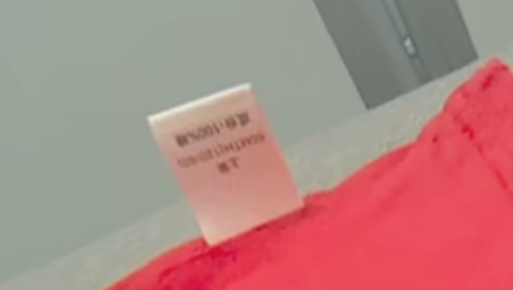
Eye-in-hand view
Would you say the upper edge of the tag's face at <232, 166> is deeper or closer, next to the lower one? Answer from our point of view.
closer
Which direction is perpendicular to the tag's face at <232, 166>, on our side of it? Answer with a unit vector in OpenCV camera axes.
[0.06, 0.42, -0.90]
